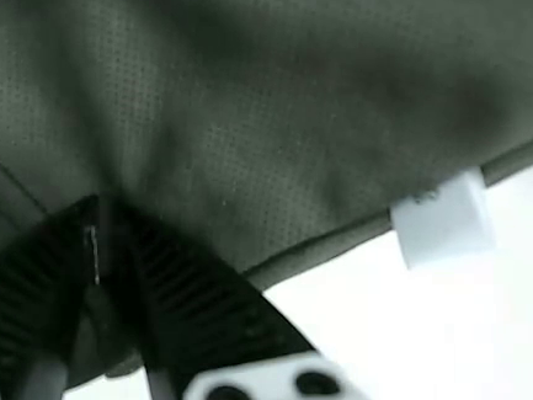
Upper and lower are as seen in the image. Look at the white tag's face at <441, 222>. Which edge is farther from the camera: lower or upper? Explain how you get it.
Normal (right, down, forward): x=-0.03, y=0.22, z=-0.97
Result: lower
